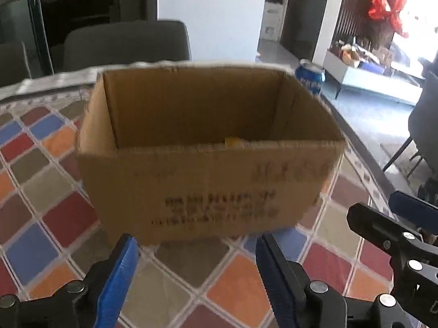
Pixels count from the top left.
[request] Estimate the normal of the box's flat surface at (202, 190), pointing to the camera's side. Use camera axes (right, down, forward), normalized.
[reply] x=0.18, y=0.72, z=-0.67
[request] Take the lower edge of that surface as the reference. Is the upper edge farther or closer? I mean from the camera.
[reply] Closer.
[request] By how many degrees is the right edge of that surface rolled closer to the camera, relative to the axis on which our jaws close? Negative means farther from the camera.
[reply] -7
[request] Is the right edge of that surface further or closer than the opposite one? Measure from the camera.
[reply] Further.
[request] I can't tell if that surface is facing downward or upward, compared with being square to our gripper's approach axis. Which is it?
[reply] Down.
